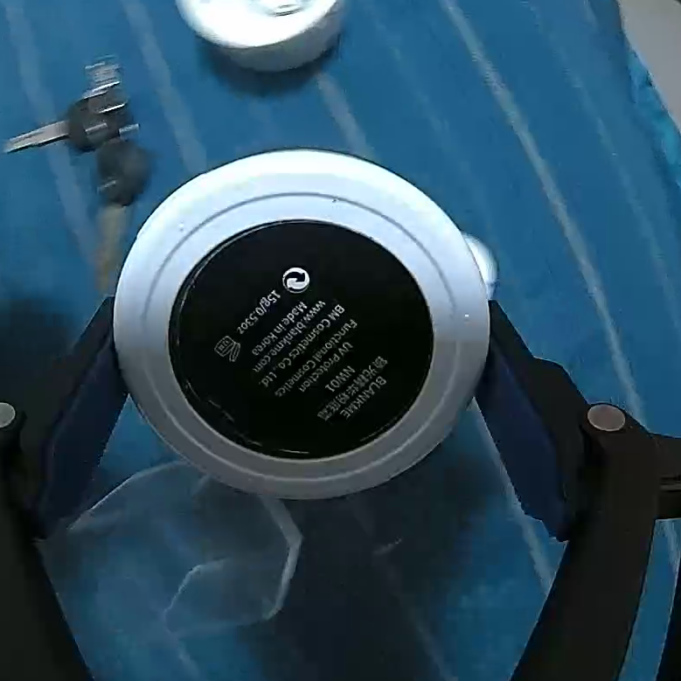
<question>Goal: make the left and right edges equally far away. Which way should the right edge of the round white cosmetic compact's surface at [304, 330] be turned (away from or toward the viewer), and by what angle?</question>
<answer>Turn it away from the viewer by 4 deg</answer>
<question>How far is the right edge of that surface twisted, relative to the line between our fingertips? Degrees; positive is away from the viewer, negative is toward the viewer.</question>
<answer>-5</answer>
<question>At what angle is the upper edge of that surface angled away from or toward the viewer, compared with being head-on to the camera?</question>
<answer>Toward by 17 deg</answer>
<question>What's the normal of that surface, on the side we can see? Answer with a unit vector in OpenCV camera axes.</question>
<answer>[-0.01, 0.32, -0.95]</answer>
